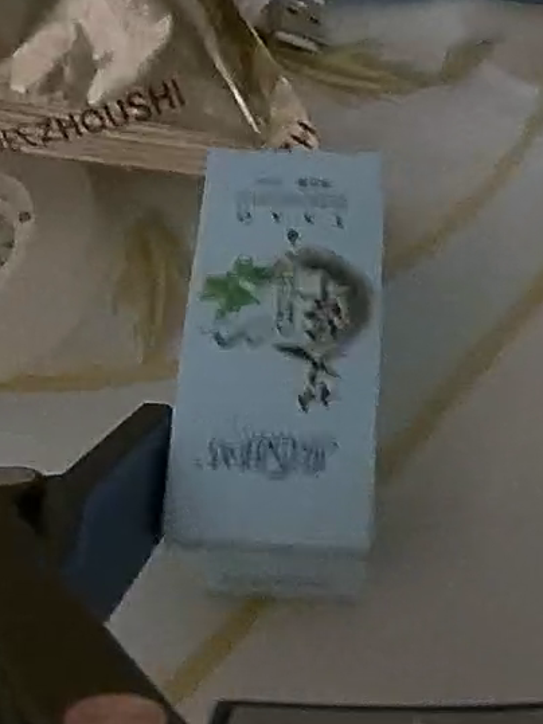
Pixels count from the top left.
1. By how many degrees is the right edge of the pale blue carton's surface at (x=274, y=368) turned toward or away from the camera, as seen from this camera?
Toward by 3 degrees.
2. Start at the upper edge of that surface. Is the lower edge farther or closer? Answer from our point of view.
Closer.
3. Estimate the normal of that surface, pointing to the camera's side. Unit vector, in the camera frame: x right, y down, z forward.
x=-0.05, y=-0.42, z=-0.90
